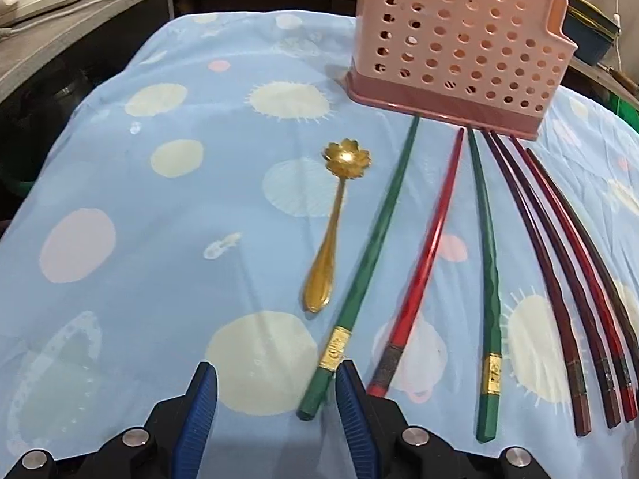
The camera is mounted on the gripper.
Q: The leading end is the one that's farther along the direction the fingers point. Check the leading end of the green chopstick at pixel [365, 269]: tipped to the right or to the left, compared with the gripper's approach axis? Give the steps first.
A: Ends: upper [416, 116]; lower [302, 419]
Axis, lower to upper (right, down, forward): (0.36, -0.70, 0.63)
Fingers: (-0.13, -0.16, 0.98)
Result: To the right
